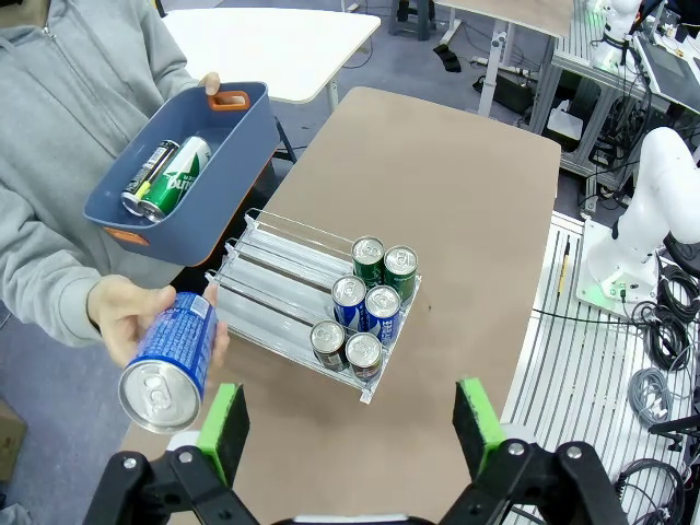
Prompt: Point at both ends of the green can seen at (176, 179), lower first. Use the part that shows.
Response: (148, 218) and (205, 141)

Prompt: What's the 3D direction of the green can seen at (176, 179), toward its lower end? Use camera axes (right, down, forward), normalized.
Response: [-0.41, 0.83, -0.39]

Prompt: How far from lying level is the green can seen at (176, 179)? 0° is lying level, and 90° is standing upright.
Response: 3°

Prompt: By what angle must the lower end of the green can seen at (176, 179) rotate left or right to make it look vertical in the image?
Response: Turn it right by 37°

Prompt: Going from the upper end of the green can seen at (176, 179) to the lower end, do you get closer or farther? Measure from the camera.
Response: Closer

